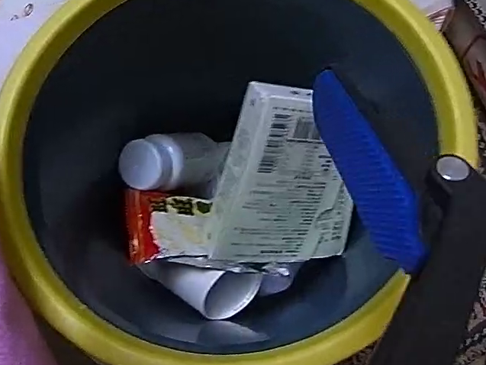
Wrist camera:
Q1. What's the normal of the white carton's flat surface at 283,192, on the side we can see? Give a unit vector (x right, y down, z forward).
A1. [0.28, 0.45, -0.85]

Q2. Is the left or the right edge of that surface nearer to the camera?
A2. left

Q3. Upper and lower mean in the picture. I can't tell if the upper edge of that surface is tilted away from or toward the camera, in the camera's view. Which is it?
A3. toward

